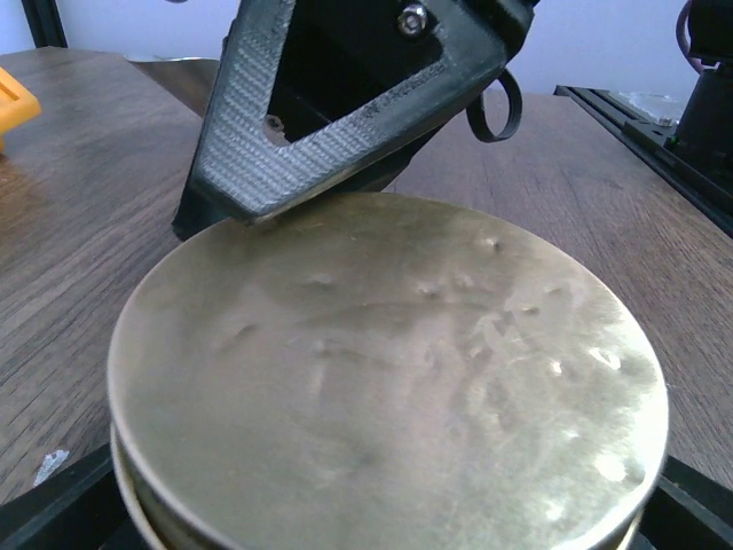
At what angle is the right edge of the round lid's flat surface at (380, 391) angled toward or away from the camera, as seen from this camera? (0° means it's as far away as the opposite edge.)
Away by 5 degrees.
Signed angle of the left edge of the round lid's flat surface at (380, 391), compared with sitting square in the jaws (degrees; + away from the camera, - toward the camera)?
-3
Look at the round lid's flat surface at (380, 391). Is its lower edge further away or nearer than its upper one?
Nearer.
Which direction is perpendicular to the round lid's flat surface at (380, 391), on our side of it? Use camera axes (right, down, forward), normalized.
[0.04, -0.77, -0.64]
